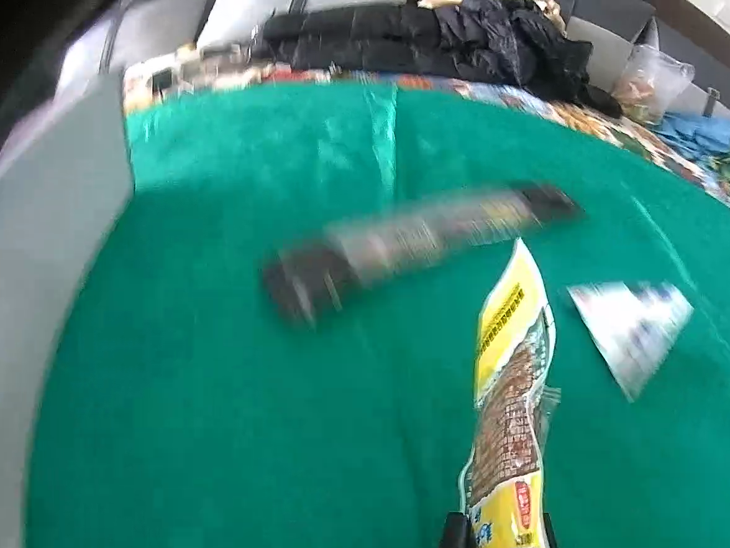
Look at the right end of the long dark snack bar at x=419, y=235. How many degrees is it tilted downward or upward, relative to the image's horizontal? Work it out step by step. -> Ends: right x=578, y=195; left x=267, y=300
Result: 19° up.
